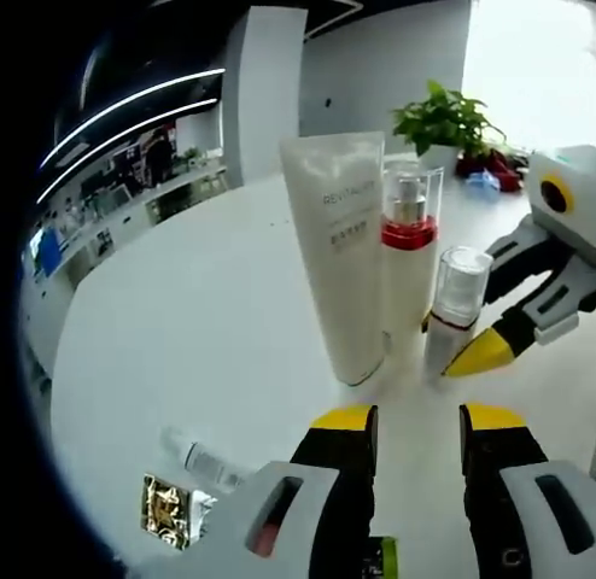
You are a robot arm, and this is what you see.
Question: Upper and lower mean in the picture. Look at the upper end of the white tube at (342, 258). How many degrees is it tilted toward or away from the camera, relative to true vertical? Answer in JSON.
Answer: {"direction": "away", "degrees": 2}

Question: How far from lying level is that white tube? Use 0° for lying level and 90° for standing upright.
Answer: 88 deg

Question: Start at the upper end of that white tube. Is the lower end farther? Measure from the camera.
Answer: yes

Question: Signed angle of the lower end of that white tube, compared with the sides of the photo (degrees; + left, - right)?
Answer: -6

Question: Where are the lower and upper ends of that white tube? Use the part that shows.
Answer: (361, 384) and (334, 133)

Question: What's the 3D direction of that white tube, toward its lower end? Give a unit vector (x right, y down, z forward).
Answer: [0.21, 0.82, 0.53]

